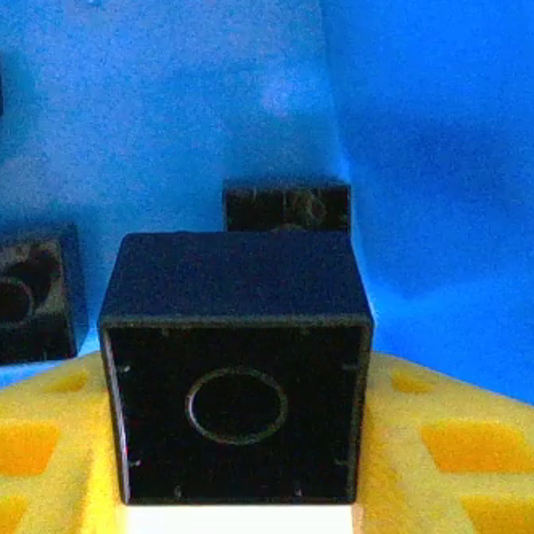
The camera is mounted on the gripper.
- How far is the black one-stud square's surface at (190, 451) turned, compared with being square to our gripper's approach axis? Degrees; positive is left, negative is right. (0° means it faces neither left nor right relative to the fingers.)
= 1
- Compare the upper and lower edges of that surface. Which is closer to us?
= the upper edge
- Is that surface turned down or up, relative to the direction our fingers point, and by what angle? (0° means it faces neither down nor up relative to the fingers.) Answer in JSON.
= {"direction": "up", "degrees": 7}
